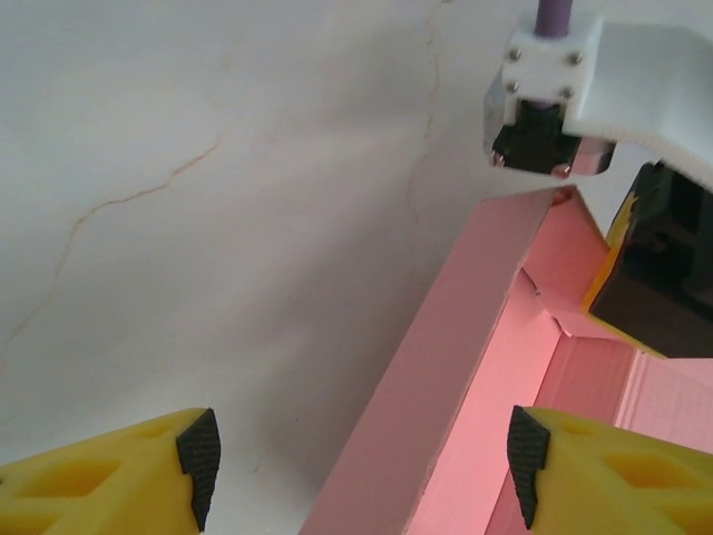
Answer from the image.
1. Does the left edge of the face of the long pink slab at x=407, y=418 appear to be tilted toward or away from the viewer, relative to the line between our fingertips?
away
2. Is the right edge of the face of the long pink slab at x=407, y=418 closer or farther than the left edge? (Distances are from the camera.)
closer
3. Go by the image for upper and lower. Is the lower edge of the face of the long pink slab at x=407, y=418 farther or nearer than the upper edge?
nearer
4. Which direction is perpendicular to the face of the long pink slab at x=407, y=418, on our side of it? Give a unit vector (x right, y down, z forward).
[-0.59, -0.59, -0.54]
